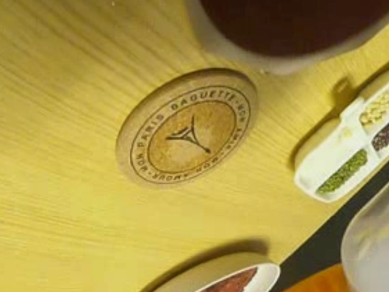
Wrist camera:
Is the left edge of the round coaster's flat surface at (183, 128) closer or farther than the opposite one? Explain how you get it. Normal (right, down, forward): x=0.53, y=0.62, z=-0.58
Result: Closer
